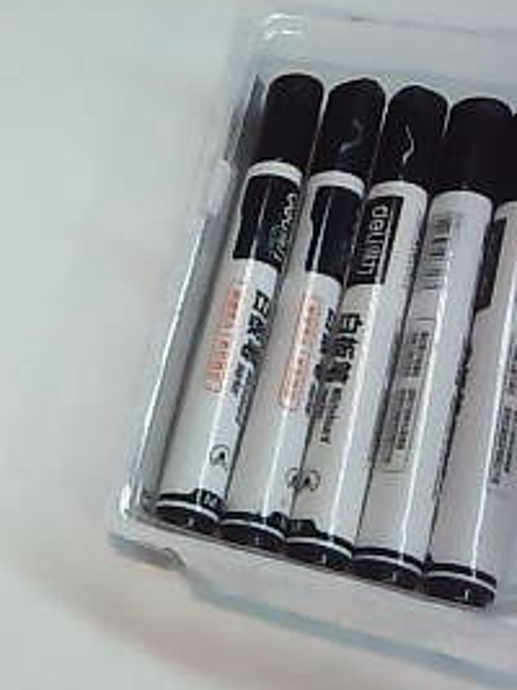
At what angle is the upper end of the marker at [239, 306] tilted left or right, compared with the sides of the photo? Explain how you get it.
Ends: upper [302, 74]; lower [180, 526]
Result: 15° right.
